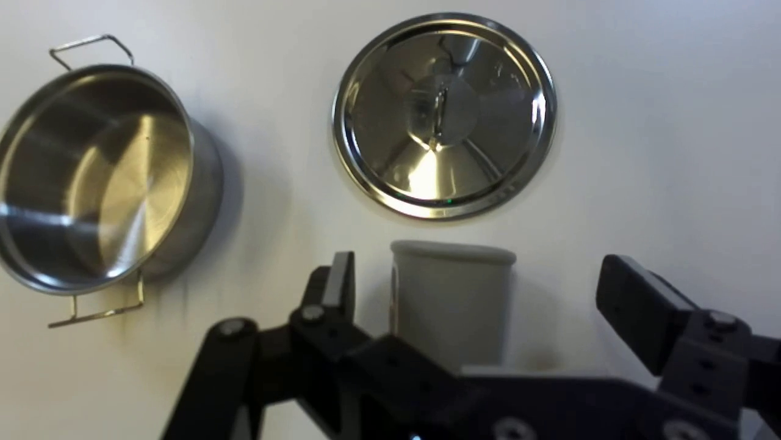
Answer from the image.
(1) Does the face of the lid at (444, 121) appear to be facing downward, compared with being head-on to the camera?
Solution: no
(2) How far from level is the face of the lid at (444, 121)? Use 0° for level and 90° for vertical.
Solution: 0°
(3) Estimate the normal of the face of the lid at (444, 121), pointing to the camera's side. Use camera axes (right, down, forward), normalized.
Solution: [-0.18, -0.20, -0.96]
